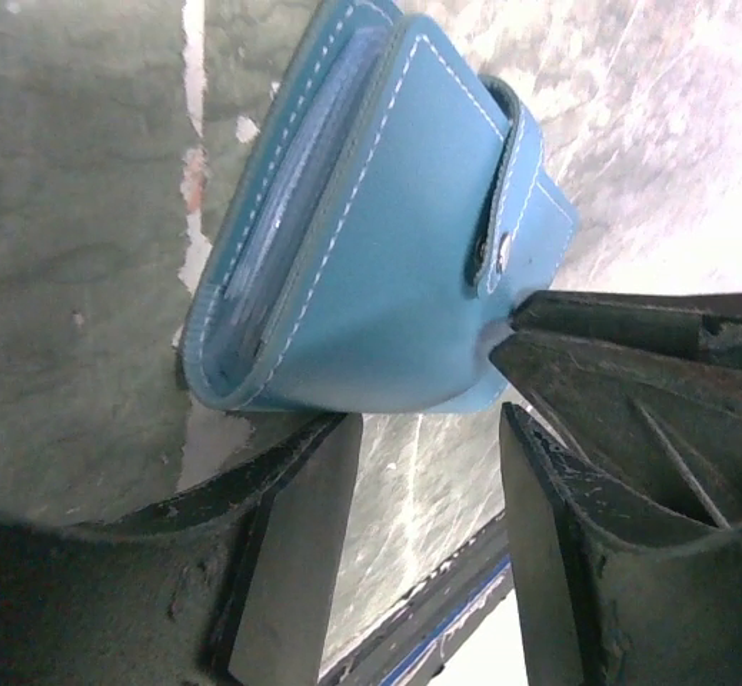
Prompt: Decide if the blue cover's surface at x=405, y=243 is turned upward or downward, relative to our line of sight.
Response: downward

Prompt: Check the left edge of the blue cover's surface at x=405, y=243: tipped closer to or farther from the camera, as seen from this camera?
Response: closer to the camera

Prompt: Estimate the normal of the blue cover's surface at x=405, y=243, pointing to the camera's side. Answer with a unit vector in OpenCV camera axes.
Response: (0.70, 0.43, -0.57)

